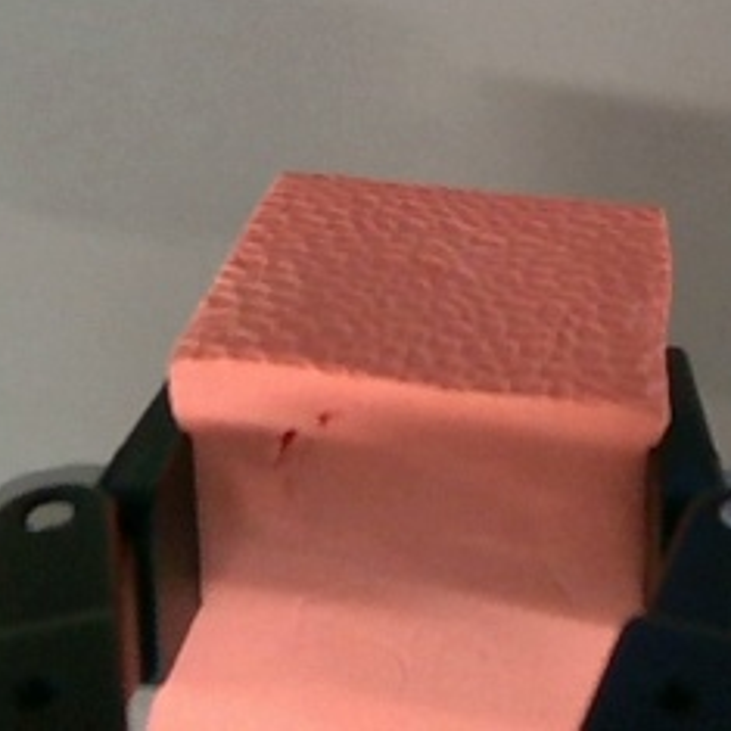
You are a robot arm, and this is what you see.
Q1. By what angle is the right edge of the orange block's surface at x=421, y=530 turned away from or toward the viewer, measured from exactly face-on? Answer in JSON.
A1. {"direction": "toward", "degrees": 11}

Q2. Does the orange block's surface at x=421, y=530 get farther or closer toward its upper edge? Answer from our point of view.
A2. closer

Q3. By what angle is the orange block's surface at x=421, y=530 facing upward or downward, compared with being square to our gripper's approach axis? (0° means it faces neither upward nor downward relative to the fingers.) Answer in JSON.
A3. {"direction": "down", "degrees": 10}

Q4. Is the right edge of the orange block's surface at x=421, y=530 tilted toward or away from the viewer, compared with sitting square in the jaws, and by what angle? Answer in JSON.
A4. {"direction": "toward", "degrees": 5}

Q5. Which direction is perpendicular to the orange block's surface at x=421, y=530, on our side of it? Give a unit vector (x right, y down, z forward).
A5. [-0.19, 0.53, -0.83]

